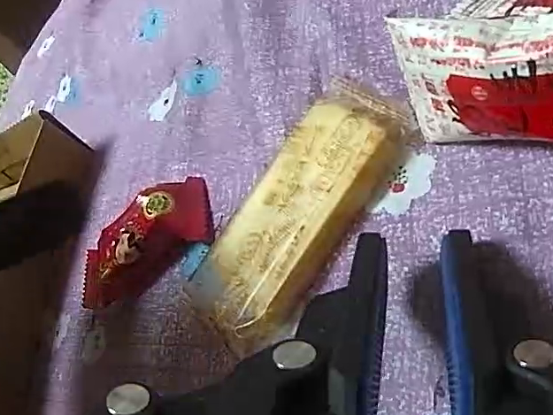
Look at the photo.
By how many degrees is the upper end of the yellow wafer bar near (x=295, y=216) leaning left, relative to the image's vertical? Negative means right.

-33

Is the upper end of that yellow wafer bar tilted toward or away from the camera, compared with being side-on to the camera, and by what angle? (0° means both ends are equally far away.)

2 degrees toward the camera

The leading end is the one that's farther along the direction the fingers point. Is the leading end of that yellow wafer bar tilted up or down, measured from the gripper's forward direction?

up

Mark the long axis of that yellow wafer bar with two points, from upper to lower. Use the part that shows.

(x=378, y=92) and (x=215, y=340)

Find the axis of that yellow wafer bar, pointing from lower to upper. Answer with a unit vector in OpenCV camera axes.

[0.55, -0.83, -0.03]

